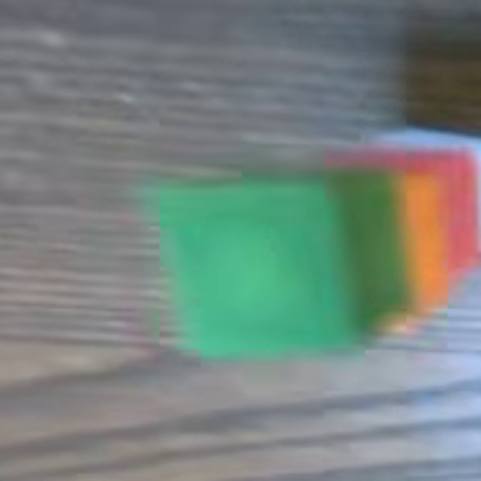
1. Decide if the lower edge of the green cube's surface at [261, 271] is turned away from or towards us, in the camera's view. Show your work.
Normal (right, down, forward): (-0.40, 0.18, -0.90)
Result: Away
